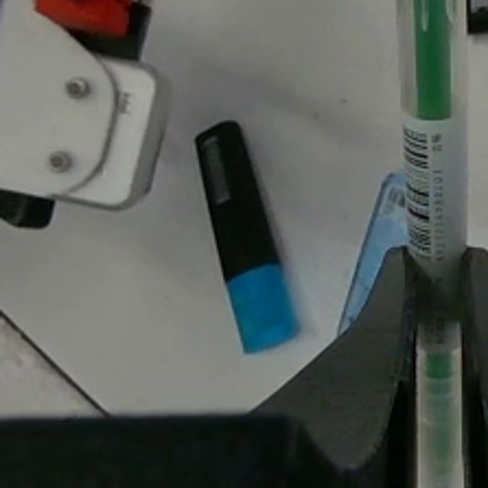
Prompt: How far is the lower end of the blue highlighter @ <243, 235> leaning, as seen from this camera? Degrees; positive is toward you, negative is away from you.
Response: 18

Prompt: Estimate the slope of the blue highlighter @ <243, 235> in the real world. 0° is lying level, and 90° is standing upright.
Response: 2 degrees.

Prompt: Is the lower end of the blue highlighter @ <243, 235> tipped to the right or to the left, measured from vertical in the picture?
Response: Right.

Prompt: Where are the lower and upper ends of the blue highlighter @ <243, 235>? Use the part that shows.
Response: <271, 347> and <215, 124>

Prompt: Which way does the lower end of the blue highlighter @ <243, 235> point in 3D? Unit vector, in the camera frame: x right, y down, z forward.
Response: x=0.24, y=0.92, z=-0.30

